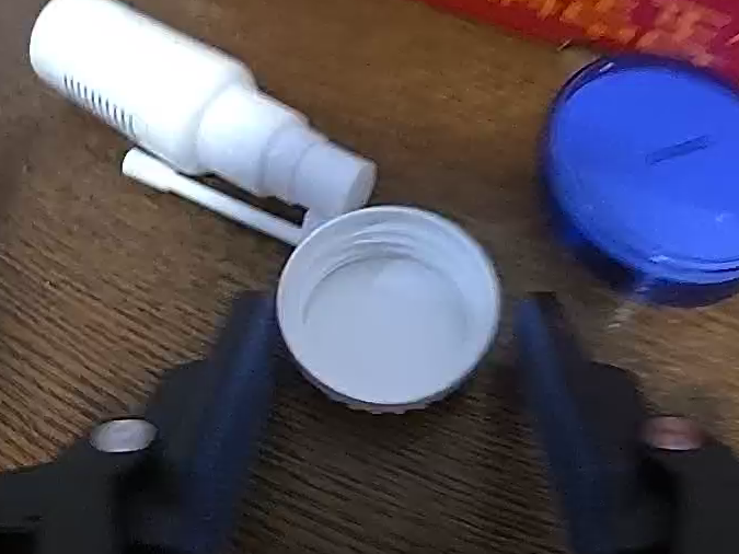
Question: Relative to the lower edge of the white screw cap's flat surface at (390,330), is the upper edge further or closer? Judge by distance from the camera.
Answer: Further

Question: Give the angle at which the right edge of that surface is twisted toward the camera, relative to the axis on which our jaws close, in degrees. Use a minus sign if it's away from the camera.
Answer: 2

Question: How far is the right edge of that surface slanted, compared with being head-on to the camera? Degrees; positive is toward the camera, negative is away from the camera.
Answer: 2

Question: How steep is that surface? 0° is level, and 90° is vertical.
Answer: 5°

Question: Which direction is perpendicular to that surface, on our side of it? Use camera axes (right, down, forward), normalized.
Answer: (-0.06, -0.42, -0.90)

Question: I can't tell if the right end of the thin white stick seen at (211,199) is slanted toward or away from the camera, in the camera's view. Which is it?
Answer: Toward

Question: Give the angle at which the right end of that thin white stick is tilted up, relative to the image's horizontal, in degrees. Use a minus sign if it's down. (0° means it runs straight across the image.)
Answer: -24

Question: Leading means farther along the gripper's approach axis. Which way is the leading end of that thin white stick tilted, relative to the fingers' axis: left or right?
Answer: Left

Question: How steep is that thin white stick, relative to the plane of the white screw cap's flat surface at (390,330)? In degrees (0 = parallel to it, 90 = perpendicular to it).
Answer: 2°

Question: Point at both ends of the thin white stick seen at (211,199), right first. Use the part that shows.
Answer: (299,238) and (123,159)

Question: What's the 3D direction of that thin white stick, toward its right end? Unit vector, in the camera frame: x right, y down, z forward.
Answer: (0.91, 0.37, -0.19)

